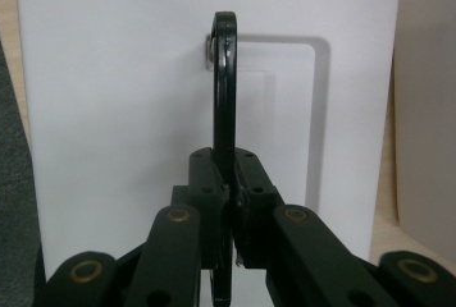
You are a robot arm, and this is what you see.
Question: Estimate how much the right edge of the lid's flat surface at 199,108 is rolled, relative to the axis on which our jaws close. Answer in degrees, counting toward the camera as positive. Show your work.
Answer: Normal (right, down, forward): x=0.17, y=0.20, z=-0.97
Line between the fingertips: x=0.99, y=0.01, z=0.12
Result: -3

